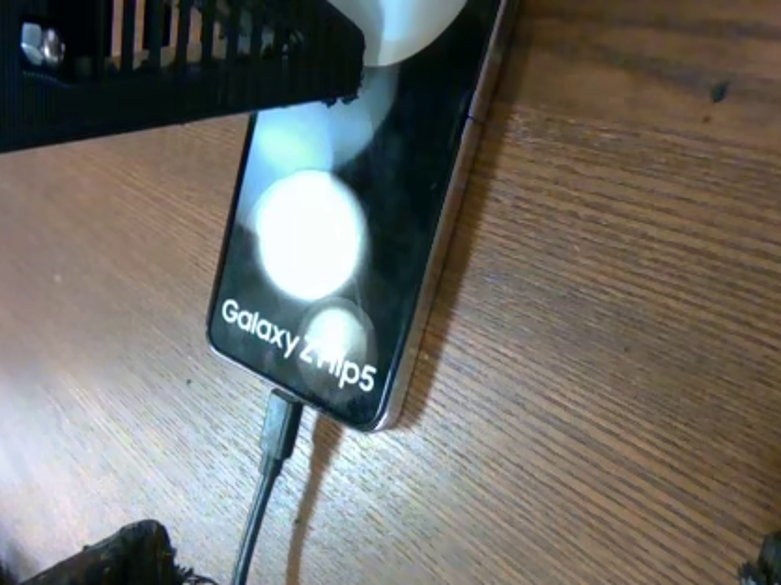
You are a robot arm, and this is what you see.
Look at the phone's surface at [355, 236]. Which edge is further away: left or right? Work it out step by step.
Normal (right, down, forward): x=-0.63, y=-0.04, z=-0.78
Result: The left edge.

